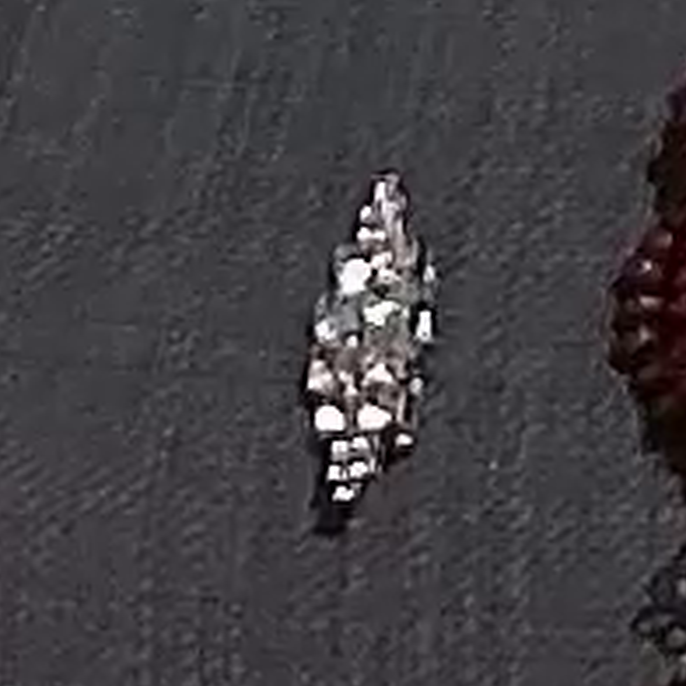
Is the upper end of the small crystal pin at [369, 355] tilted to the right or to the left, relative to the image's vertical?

Right.

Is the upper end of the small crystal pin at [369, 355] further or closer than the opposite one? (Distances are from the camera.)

Further.

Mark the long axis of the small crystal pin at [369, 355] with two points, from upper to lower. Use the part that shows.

[395, 176] and [341, 531]

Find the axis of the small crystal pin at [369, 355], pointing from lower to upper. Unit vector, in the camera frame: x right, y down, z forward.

(0.13, -0.95, 0.30)

